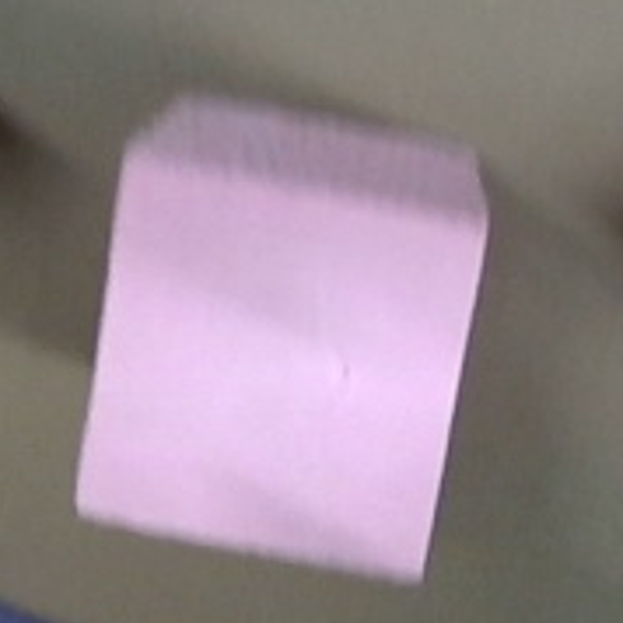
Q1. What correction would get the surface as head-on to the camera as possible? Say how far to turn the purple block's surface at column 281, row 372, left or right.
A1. Turn it 6 degrees right

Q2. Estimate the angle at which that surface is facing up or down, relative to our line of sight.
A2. 20 degrees down

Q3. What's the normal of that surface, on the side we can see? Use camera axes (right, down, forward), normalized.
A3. x=-0.08, y=0.29, z=-0.95

